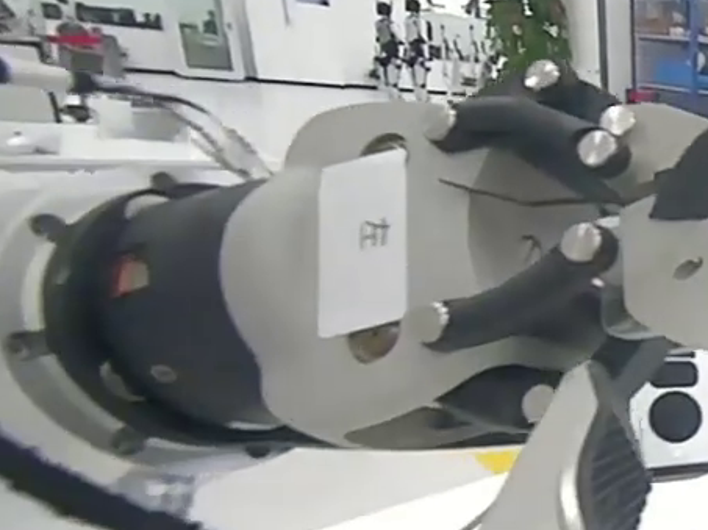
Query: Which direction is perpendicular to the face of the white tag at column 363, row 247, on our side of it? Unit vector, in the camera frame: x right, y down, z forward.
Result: [-0.72, -0.26, -0.65]
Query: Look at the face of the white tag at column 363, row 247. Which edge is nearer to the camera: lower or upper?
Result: lower
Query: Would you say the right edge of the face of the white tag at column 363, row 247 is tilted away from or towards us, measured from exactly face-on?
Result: towards
